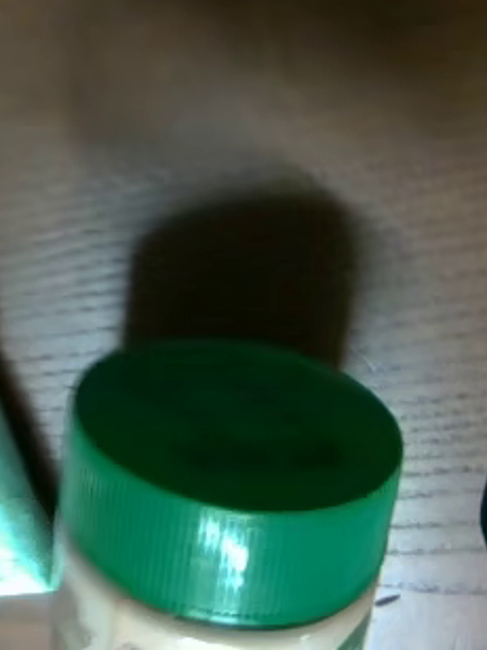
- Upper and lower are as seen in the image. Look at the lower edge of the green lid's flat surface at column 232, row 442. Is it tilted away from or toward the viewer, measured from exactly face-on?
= toward the viewer
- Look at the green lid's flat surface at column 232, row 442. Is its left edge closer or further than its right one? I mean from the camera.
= closer
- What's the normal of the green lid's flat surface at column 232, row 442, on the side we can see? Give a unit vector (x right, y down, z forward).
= (0.14, -0.88, -0.45)
